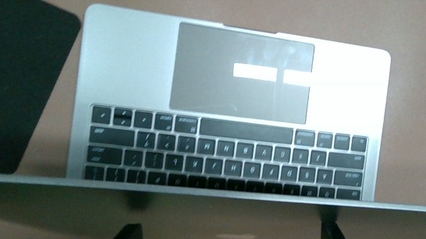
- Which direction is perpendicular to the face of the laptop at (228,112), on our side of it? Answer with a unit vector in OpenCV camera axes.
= (0.01, 0.02, -1.00)
